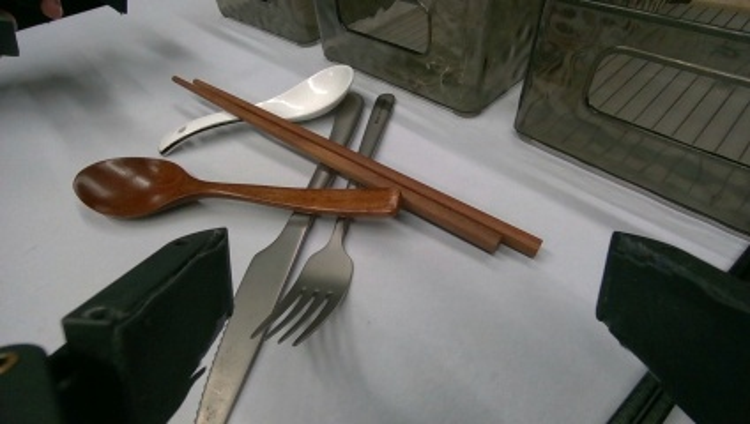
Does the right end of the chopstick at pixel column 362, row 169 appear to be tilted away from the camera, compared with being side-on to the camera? no
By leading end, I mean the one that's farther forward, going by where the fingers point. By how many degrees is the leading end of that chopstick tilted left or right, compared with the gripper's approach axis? left by 54°
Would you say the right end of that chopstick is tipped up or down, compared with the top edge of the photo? down
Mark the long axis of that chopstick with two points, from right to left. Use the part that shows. column 534, row 256 and column 175, row 75
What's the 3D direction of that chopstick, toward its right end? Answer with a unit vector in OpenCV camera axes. [0.78, 0.43, -0.45]
